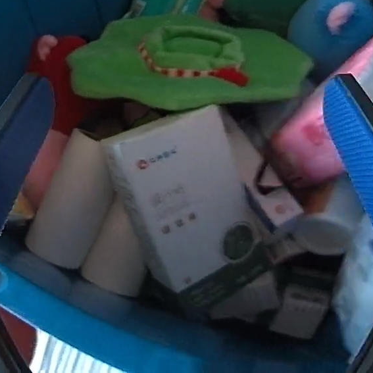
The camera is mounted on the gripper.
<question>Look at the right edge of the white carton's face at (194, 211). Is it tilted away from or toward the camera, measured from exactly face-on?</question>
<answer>away</answer>
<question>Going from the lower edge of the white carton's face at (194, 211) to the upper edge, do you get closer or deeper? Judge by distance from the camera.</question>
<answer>closer</answer>
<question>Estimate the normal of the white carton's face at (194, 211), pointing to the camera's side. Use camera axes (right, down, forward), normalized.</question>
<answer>x=0.45, y=0.17, z=-0.88</answer>
